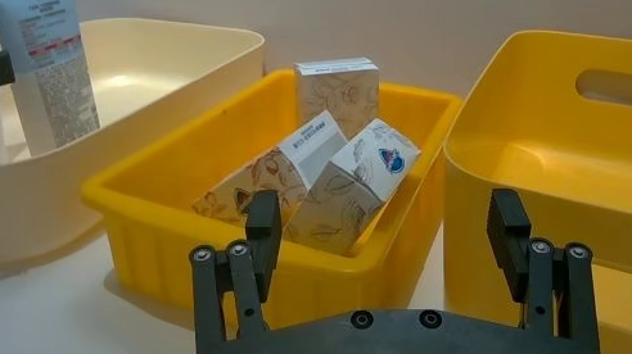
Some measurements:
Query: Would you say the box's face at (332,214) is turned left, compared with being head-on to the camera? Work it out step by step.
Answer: Normal (right, down, forward): (-0.46, 0.46, -0.76)
Result: Yes.
